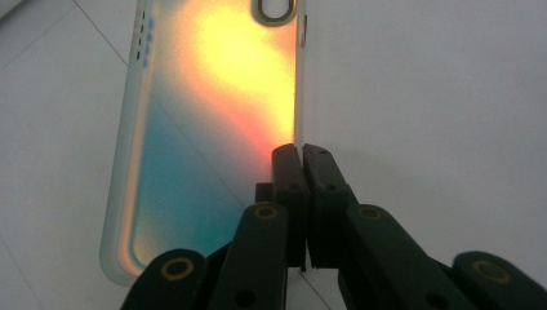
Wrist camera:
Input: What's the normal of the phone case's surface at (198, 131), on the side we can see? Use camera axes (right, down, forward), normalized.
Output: x=-0.11, y=-0.16, z=-0.98
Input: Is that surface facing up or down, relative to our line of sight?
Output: Up.
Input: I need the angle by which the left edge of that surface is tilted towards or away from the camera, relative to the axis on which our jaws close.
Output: Away by 7 degrees.
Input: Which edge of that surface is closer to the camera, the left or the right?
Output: Right.
